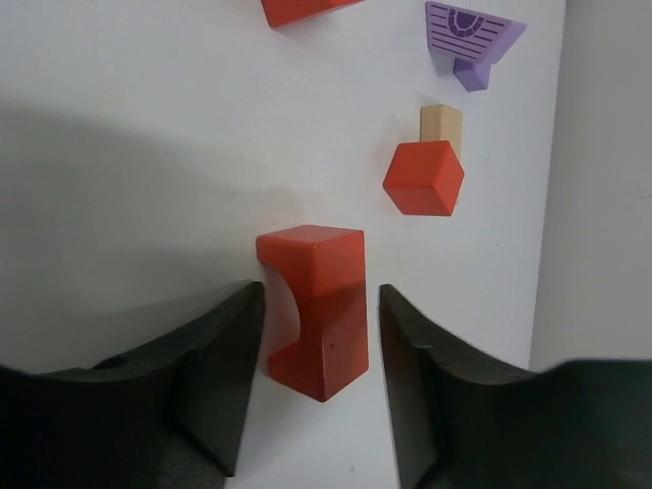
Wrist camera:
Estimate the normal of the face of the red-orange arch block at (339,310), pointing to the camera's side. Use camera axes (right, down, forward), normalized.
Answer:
x=0.77, y=0.08, z=-0.64
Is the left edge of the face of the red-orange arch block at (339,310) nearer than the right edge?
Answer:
yes
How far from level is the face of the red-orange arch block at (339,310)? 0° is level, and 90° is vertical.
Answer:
1°
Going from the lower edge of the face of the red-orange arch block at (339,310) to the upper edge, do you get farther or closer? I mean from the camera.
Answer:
closer
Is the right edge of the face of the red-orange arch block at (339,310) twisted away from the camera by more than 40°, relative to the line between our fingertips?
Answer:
yes
